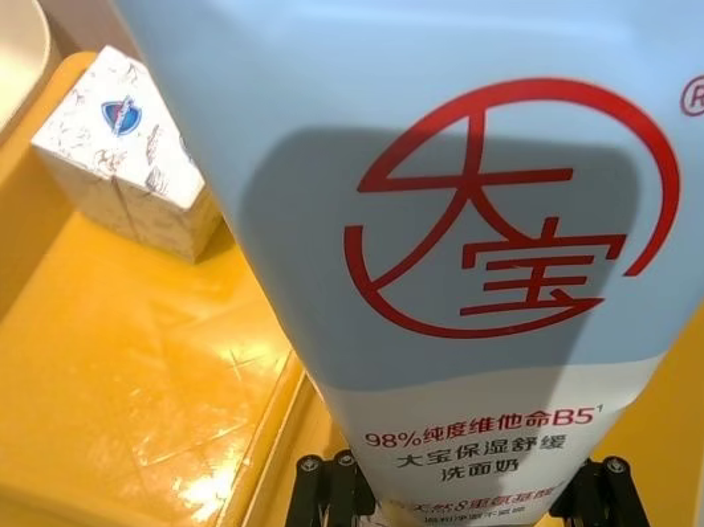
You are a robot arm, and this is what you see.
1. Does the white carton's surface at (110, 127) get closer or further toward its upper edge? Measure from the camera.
Further.
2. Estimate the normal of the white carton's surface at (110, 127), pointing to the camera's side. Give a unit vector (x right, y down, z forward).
(0.13, -0.29, -0.95)
